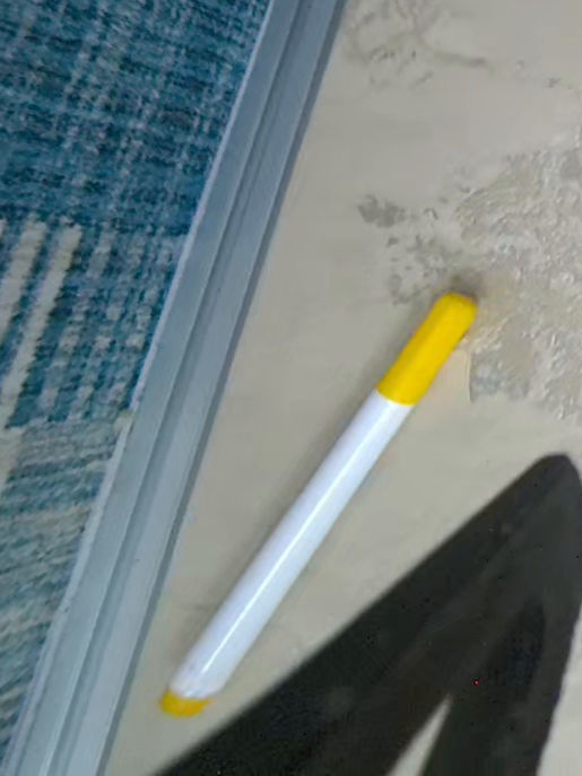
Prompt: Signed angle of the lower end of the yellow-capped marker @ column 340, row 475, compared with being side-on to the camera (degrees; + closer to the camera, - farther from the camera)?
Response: -23

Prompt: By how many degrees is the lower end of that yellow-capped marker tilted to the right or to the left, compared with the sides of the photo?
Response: 35 degrees left

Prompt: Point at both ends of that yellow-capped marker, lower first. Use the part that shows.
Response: column 170, row 714 and column 466, row 296

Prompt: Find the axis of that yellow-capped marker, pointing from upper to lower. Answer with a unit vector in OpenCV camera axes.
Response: [-0.46, 0.82, 0.34]

